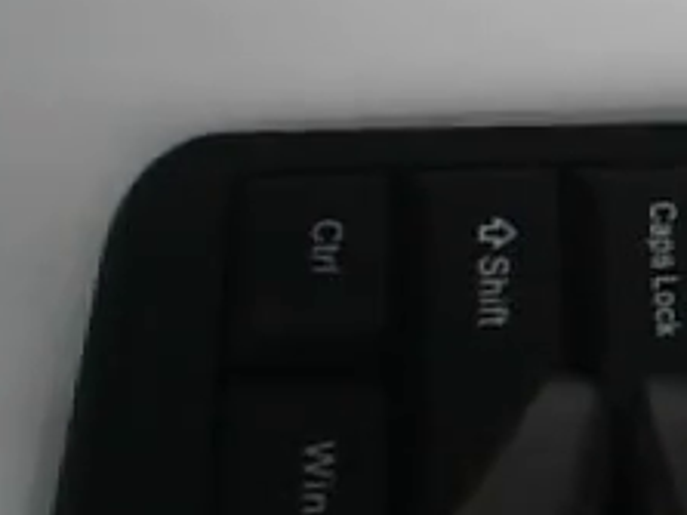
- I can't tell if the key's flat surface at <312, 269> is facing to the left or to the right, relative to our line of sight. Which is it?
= to the left
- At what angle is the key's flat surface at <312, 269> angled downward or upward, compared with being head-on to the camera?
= upward by 21 deg
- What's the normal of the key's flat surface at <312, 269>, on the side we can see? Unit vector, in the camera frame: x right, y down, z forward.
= x=-0.21, y=-0.35, z=-0.91
